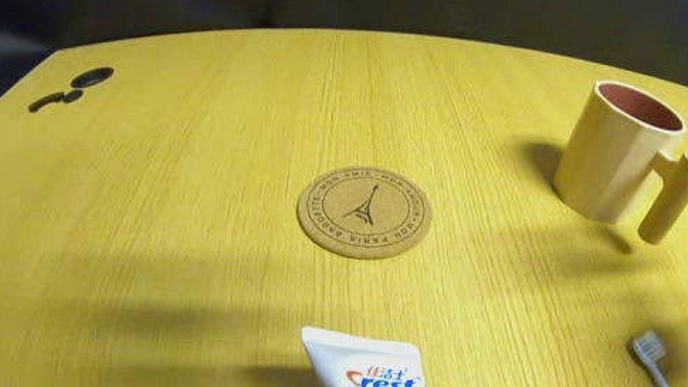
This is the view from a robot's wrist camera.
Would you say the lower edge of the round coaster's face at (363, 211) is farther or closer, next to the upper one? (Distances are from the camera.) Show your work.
Normal (right, down, forward): x=0.06, y=-0.72, z=-0.69
Result: Closer
